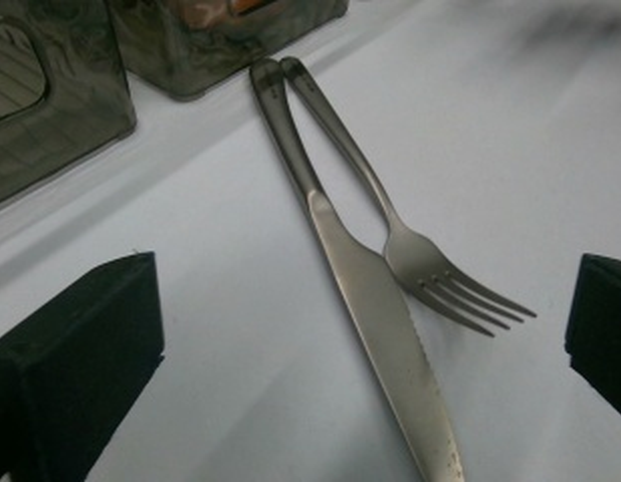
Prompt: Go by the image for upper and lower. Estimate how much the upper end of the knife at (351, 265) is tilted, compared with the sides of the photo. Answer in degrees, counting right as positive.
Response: -27

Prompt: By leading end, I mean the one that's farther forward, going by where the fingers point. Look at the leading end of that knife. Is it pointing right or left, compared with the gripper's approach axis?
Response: left

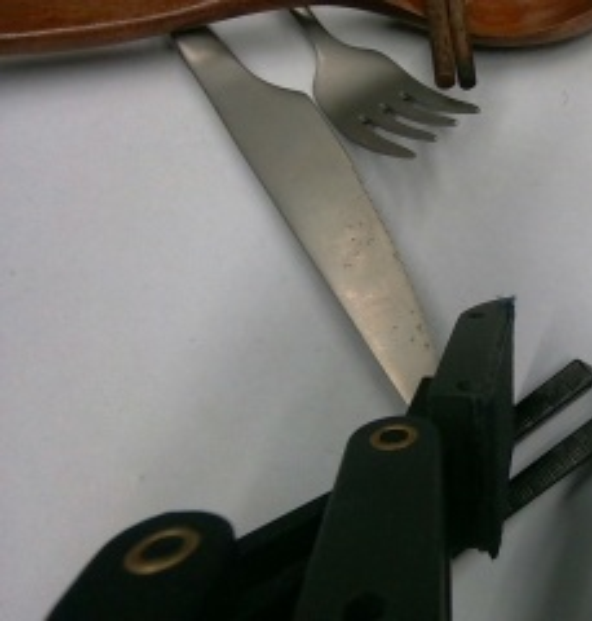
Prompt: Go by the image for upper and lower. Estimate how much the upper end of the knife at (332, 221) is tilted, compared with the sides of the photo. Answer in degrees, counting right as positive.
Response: -32

